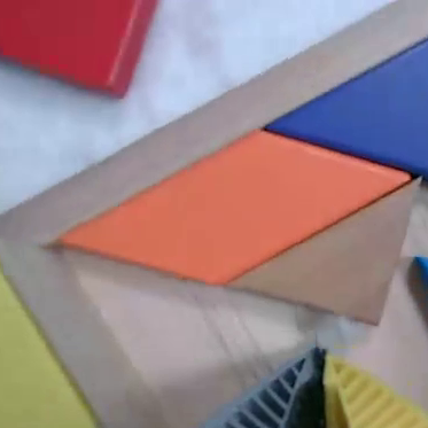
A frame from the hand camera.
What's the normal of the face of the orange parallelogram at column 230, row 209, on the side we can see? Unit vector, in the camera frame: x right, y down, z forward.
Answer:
x=-0.18, y=-0.10, z=-0.98
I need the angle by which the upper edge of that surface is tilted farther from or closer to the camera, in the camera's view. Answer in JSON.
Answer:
{"direction": "farther", "degrees": 6}
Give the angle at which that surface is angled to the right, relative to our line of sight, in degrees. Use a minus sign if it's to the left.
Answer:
-9
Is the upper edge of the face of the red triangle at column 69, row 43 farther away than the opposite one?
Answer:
Yep.
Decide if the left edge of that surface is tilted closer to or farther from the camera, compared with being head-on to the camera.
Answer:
Farther.
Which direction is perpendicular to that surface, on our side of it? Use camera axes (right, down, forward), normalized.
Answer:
x=-0.19, y=-0.09, z=-0.98
